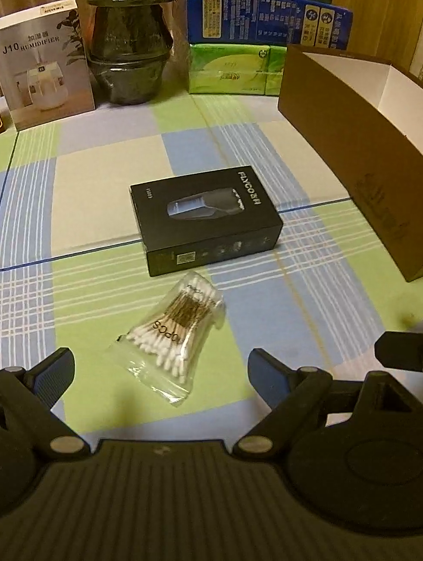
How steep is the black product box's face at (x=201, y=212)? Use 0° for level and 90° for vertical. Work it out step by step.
Normal (right, down, forward): x=0.12, y=-0.44, z=-0.89
Up: x=0.09, y=-0.51, z=-0.86
Result: 5°.

